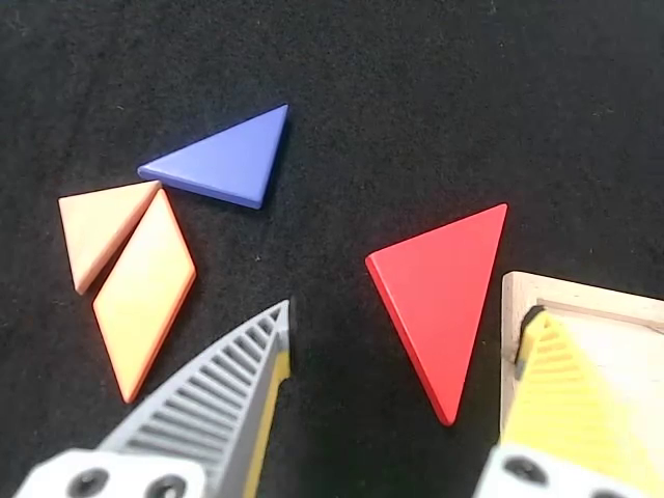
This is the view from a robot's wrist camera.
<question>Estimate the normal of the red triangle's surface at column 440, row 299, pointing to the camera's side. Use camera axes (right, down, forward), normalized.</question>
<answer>[0.18, -0.34, -0.93]</answer>
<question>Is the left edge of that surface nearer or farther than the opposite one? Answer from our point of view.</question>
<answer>Nearer</answer>
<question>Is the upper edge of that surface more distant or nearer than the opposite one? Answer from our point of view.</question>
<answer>More distant</answer>
